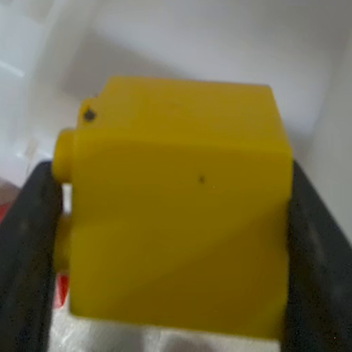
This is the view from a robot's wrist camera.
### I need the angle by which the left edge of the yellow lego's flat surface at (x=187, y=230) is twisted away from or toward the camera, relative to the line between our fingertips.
3° away from the camera

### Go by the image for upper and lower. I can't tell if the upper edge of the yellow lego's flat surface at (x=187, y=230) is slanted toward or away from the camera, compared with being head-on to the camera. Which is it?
Toward the camera

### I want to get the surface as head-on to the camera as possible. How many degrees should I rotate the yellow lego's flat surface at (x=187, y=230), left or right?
Turn it 1° right

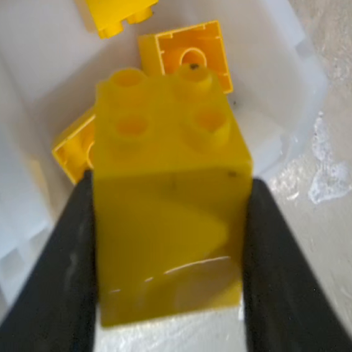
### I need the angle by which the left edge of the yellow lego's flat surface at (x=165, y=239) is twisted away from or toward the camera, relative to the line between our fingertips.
6° toward the camera

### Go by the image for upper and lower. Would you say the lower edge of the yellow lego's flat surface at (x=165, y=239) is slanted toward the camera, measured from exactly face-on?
No

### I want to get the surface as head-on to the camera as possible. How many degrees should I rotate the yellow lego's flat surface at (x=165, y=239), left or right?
Turn it 7° left

